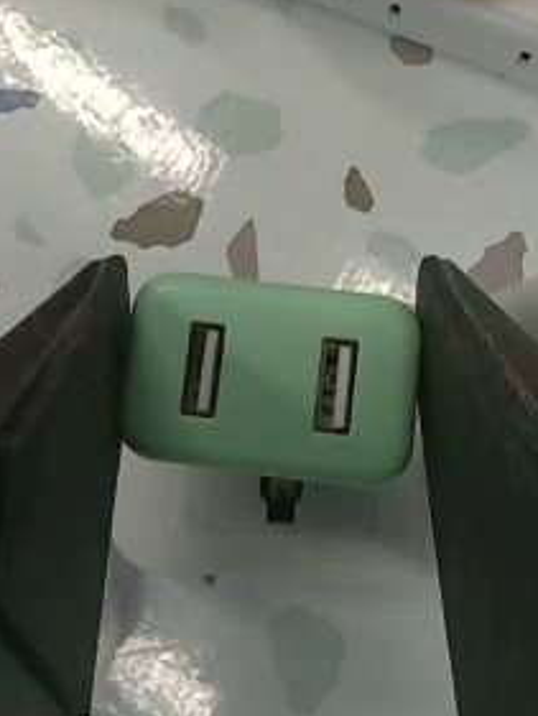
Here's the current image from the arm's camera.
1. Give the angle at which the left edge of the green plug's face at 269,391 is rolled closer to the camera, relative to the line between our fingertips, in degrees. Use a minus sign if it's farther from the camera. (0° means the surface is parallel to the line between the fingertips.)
-3
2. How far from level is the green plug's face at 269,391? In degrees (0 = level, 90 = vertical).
6 deg
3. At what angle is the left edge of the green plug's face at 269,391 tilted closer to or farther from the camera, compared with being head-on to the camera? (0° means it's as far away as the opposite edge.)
4 deg farther
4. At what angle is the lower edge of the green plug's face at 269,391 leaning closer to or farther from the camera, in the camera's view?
5 deg farther
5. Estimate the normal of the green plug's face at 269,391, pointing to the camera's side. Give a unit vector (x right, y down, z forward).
x=-0.06, y=0.06, z=-1.00
